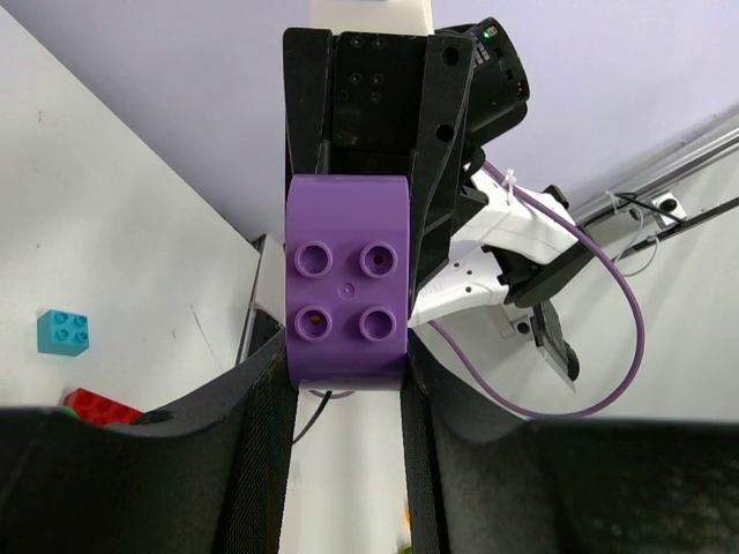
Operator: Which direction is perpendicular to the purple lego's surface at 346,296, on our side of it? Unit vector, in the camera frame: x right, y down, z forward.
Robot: (-0.01, 0.07, -1.00)
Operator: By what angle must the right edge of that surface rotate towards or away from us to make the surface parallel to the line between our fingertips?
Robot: turn it 1° away from us
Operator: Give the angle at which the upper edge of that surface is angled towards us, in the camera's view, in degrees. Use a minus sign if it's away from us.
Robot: 6
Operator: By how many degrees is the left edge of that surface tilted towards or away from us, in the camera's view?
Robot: 4° away
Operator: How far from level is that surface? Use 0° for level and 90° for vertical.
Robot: 76°
